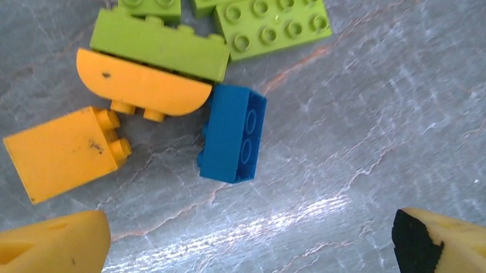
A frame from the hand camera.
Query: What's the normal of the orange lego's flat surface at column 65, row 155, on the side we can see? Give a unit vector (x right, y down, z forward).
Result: (0.22, 0.04, -0.97)
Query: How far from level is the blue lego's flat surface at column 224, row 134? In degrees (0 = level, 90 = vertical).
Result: 24 deg
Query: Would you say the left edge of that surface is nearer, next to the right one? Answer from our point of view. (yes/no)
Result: No
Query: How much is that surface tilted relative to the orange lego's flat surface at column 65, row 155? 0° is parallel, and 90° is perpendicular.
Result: 24 deg
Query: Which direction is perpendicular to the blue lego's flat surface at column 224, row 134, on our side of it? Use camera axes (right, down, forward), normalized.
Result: (-0.19, -0.02, -0.98)
